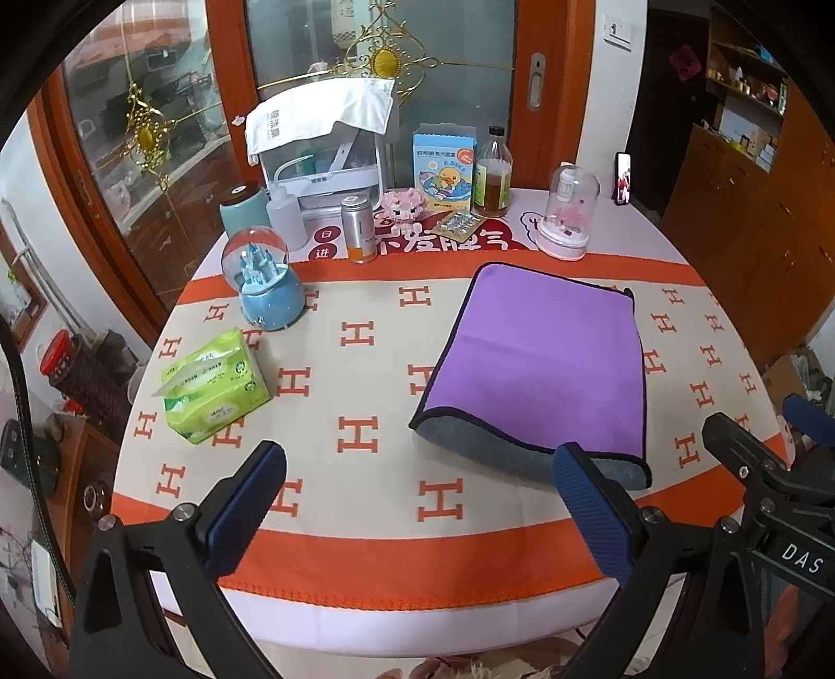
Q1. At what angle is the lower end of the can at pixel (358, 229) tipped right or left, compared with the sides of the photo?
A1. 9 degrees right

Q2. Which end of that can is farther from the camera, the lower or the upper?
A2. Lower

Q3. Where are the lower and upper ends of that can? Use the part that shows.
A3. (364, 263) and (353, 195)

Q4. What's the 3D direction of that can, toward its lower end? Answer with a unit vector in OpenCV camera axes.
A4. x=0.05, y=0.73, z=0.69

